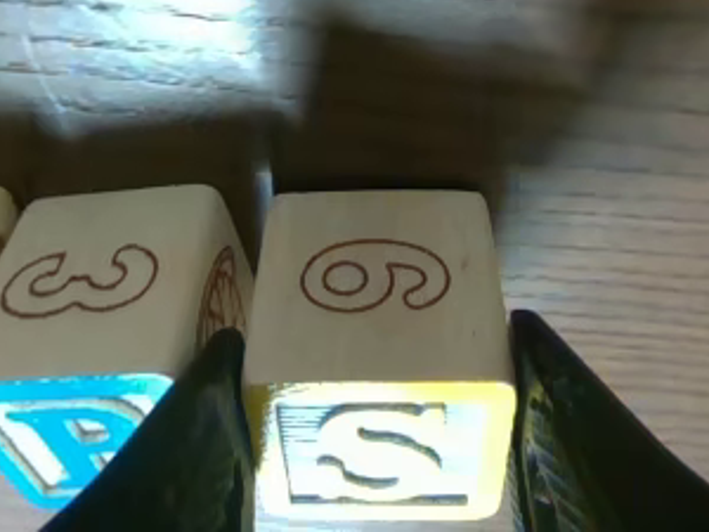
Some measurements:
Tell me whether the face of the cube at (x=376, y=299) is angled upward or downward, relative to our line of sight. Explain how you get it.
Normal (right, down, forward): x=-0.03, y=-0.66, z=-0.75
Result: Up.
